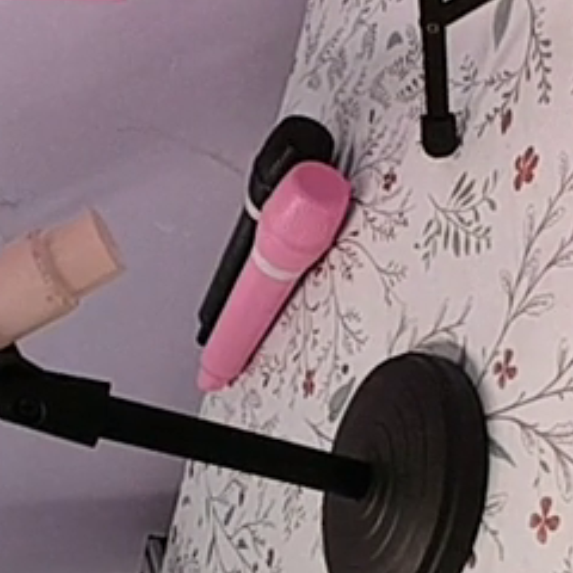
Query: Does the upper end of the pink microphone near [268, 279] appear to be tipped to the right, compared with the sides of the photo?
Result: Yes.
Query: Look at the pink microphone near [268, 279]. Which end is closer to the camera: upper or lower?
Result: The upper end.
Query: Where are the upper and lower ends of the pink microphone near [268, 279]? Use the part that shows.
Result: [332, 166] and [205, 392]
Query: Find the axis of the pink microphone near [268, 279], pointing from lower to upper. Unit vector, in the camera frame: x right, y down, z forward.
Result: [0.33, -0.56, -0.76]
